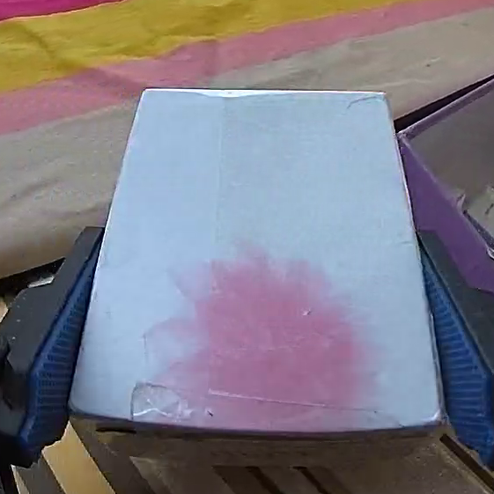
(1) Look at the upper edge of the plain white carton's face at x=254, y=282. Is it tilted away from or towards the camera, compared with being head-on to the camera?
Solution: Away
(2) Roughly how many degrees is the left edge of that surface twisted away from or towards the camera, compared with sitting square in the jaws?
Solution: 0 degrees
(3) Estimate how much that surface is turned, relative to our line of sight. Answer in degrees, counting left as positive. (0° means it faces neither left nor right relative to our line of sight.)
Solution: -1
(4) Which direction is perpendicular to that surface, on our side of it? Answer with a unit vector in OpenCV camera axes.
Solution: (0.00, -0.53, -0.85)
